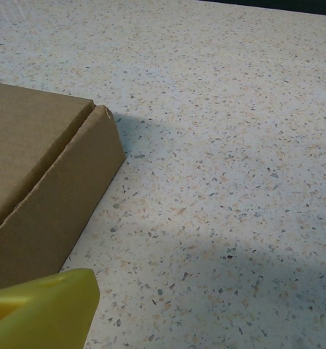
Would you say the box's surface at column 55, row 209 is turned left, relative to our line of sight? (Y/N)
N
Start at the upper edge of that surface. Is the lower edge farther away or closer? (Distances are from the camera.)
Farther away
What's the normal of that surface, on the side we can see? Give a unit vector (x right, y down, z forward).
(0.91, 0.18, -0.36)
